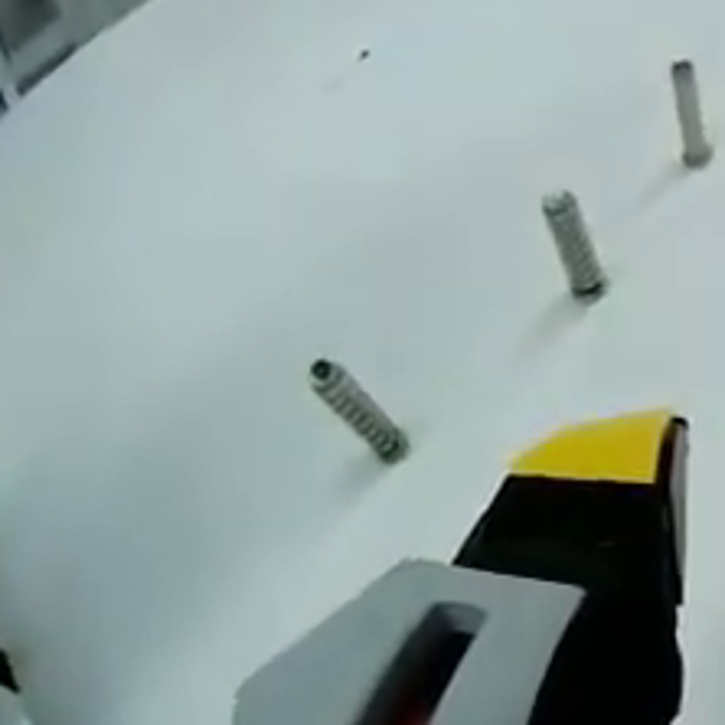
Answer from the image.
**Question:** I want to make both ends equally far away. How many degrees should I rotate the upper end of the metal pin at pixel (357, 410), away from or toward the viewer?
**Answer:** turn it away from the viewer by 46 degrees

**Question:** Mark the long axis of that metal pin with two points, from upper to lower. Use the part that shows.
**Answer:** (313, 362) and (403, 456)

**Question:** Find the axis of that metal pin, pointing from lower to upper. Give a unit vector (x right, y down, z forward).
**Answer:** [-0.48, -0.54, -0.69]

